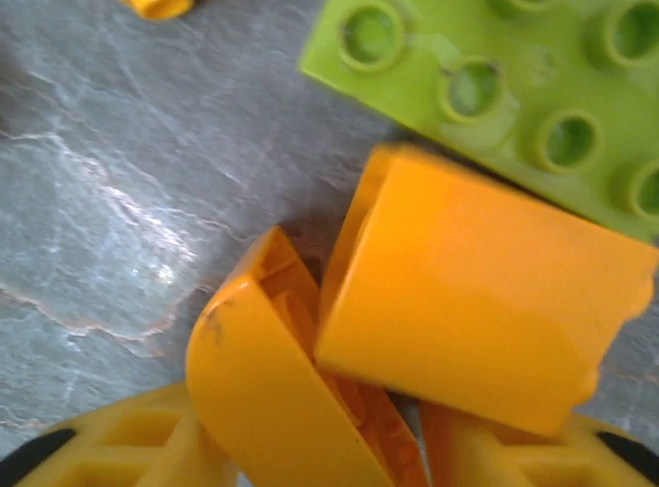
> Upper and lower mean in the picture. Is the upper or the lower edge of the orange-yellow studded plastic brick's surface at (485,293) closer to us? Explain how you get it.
Normal (right, down, forward): (-0.03, 0.24, -0.97)
Result: upper
